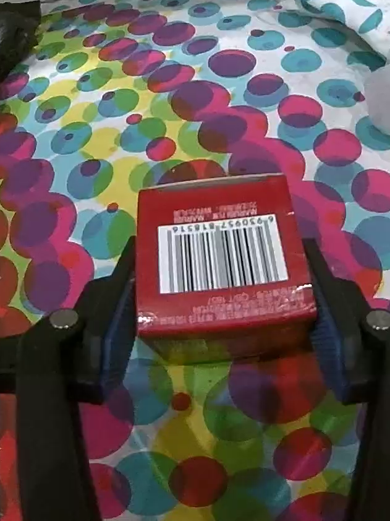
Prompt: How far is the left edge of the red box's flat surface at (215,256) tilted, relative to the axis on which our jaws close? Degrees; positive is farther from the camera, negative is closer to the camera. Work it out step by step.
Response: Normal (right, down, forward): x=-0.10, y=-0.33, z=-0.94
Line between the fingertips: x=1.00, y=0.01, z=-0.07
Result: 2

